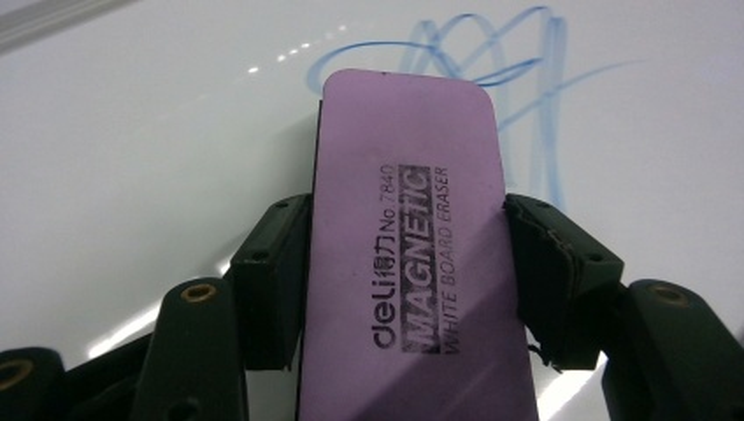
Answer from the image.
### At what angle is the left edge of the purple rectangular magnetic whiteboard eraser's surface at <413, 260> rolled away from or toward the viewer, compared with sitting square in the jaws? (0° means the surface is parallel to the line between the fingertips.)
6° toward

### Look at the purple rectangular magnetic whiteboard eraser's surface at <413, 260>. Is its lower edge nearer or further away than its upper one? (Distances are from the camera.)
nearer

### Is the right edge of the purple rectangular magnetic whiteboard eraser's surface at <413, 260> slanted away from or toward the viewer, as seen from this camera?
away

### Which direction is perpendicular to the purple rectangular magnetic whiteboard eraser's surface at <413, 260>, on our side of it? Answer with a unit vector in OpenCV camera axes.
[0.10, -0.38, -0.92]

